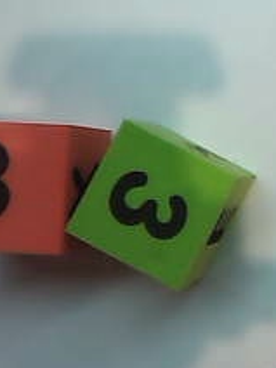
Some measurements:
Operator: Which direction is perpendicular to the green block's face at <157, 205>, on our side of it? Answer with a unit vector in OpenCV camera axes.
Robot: [-0.28, 0.02, -0.96]
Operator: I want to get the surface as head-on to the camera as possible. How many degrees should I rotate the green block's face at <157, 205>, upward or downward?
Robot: Turn it 3 deg up
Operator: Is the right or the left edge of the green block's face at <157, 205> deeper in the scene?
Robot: Left
